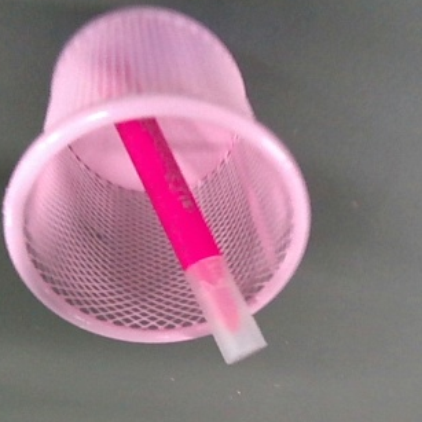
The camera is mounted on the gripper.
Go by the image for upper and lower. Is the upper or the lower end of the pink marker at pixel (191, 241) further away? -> upper
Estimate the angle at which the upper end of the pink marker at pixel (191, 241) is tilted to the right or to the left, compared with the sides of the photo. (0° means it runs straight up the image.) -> left by 25°
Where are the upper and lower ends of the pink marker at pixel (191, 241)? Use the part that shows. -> (133, 117) and (244, 357)
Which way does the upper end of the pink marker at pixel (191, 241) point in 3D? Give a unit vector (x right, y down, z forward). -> [-0.40, -0.87, 0.27]
